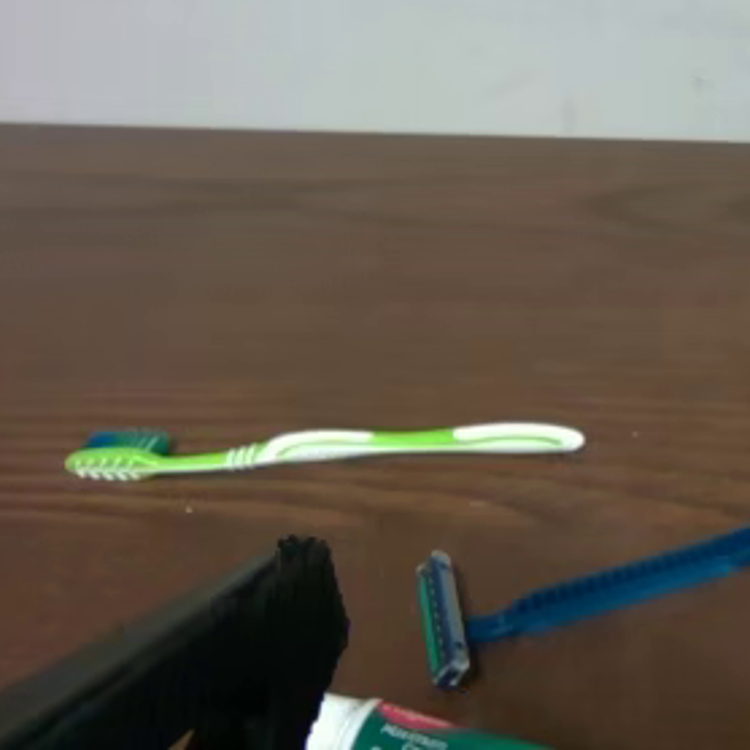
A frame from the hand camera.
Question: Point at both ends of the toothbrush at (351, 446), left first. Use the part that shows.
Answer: (65, 463) and (583, 432)

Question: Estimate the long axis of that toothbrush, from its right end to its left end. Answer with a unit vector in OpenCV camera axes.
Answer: x=-0.98, y=0.03, z=0.22

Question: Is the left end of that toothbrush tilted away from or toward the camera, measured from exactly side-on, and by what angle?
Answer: 15 degrees away

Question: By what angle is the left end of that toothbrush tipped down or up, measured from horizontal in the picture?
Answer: 3 degrees down

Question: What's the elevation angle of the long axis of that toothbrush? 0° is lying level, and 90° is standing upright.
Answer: 0 degrees

